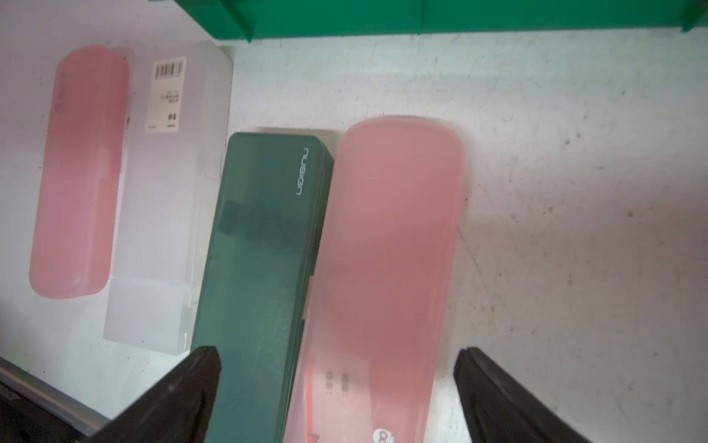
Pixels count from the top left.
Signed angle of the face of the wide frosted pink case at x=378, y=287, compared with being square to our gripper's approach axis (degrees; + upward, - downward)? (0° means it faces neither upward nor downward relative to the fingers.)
33

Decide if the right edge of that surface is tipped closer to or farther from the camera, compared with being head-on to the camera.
Closer

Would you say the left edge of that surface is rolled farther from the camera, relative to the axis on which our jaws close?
Yep

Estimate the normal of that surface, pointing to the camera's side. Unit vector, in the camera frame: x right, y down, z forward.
[-0.24, -0.11, -0.96]

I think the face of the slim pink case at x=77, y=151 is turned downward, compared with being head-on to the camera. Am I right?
Nope

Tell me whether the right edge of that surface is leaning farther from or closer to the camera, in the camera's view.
Closer

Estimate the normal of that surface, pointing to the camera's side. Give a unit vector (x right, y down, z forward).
[-0.09, -0.13, -0.99]

